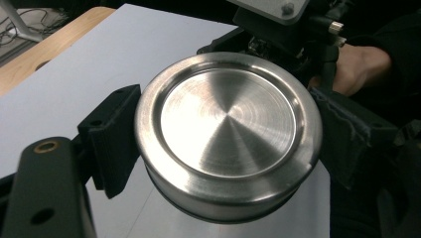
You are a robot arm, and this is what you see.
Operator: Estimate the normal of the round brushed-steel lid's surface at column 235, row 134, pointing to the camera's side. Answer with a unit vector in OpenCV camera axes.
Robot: [0.00, -0.55, -0.83]
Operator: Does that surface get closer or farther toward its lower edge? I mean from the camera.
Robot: Closer
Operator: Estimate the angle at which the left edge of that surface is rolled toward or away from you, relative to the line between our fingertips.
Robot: 0 degrees
